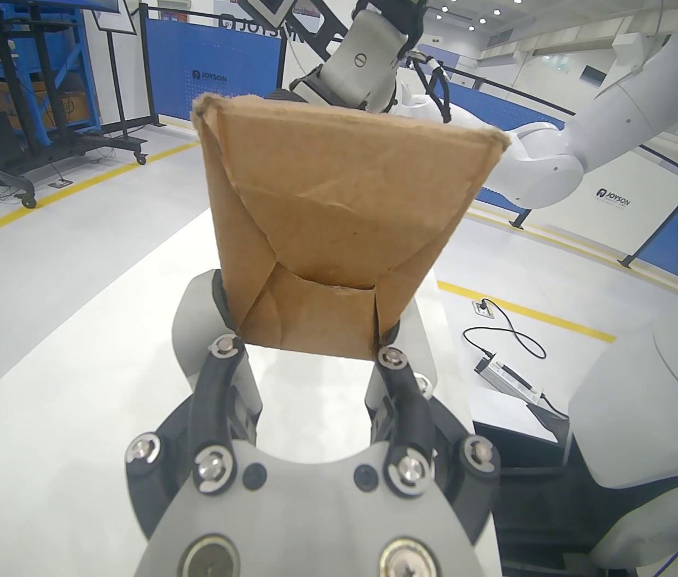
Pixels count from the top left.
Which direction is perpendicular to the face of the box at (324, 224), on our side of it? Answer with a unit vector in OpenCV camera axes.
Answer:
[0.02, 0.61, -0.79]
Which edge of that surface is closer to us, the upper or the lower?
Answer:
upper
